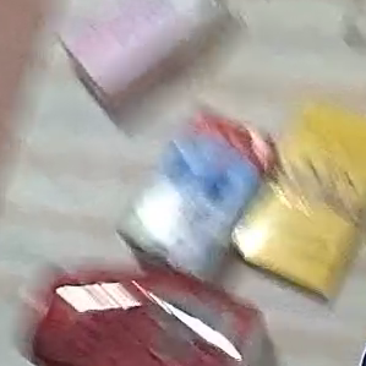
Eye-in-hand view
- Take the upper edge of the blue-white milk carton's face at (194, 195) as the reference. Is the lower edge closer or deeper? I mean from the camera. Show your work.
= Normal (right, down, forward): x=-0.12, y=-0.38, z=-0.92
Result: Closer.
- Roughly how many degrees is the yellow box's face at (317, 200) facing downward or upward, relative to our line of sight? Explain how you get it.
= Normal (right, down, forward): x=-0.13, y=-0.38, z=-0.91
Result: Up by 21°.
